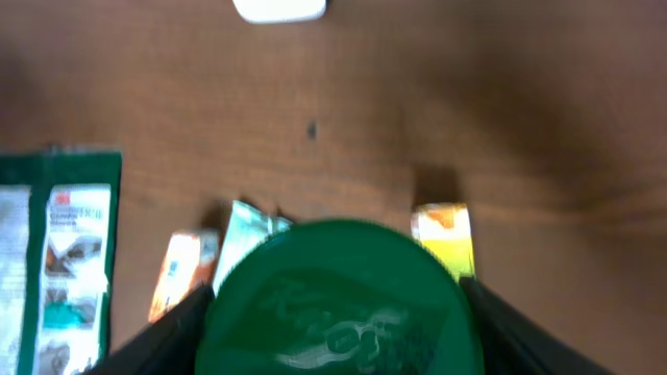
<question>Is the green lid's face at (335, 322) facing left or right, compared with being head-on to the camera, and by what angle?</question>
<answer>0°</answer>
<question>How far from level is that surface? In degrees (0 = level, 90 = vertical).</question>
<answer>20°</answer>
